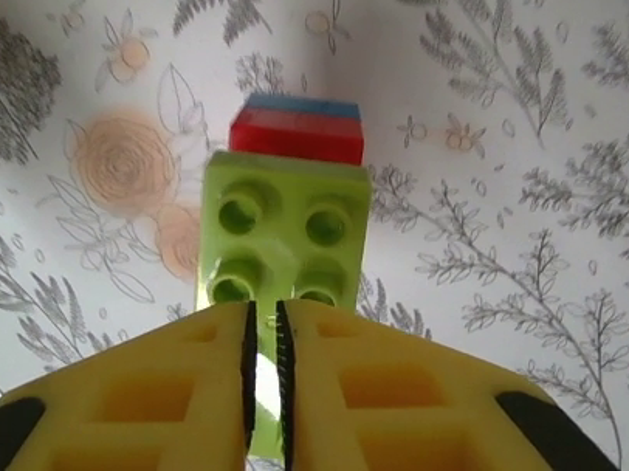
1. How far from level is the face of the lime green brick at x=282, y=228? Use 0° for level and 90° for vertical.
7°
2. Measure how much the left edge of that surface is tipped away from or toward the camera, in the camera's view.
2° toward
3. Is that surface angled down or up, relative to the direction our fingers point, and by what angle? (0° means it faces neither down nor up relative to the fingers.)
15° up
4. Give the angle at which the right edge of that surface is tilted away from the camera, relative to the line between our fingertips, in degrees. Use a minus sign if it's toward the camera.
-1
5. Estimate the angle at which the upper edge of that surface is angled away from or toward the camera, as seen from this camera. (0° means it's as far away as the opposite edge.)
22° toward
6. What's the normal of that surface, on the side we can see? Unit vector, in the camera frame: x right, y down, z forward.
x=0.08, y=0.39, z=-0.92
